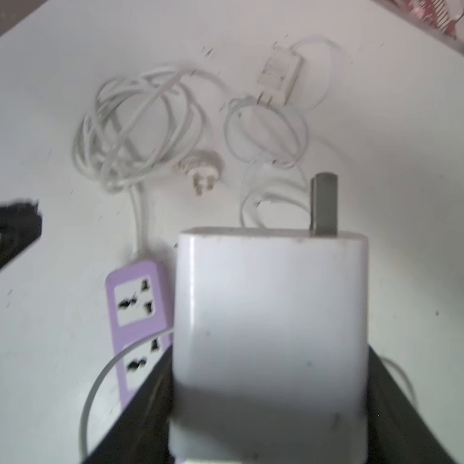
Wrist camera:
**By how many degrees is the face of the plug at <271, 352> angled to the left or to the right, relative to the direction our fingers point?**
2° left

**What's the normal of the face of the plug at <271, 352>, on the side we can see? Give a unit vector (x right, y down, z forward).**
x=-0.14, y=0.05, z=-0.99

